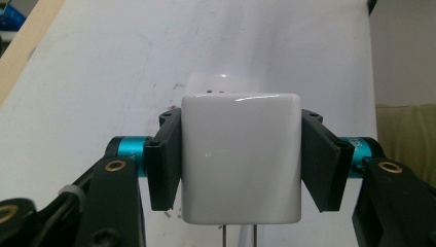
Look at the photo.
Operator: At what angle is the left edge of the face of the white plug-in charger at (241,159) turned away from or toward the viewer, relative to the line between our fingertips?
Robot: 0°.
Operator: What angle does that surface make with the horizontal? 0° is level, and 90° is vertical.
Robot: 23°.
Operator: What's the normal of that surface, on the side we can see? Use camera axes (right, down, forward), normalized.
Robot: x=-0.01, y=-0.02, z=-1.00
